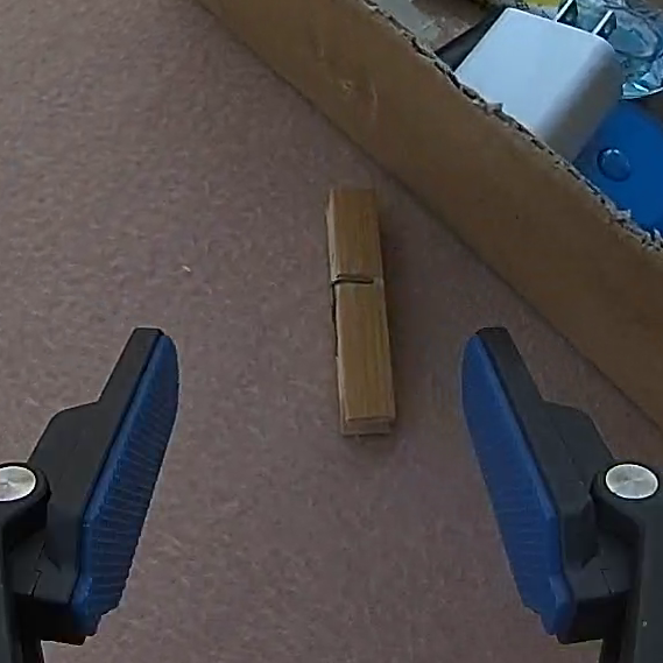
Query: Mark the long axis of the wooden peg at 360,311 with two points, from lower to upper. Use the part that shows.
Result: 368,436 and 351,185
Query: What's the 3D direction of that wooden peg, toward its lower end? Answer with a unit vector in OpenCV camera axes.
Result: x=0.05, y=0.95, z=-0.30
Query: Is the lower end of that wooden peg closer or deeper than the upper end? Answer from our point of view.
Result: Closer
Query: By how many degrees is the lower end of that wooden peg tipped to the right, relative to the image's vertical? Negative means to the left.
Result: 4
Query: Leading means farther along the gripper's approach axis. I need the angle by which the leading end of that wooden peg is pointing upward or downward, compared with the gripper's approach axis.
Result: 43° upward
